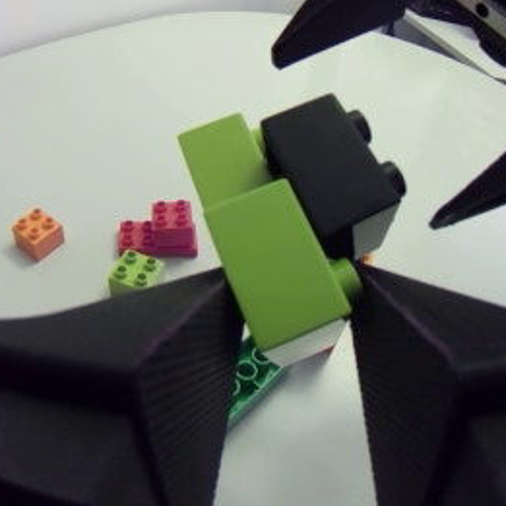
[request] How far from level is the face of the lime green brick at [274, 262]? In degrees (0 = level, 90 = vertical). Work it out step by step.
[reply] Normal (right, down, forward): (-0.17, -0.23, -0.96)
Up: (0.13, -0.69, -0.71)
Result: 35 deg
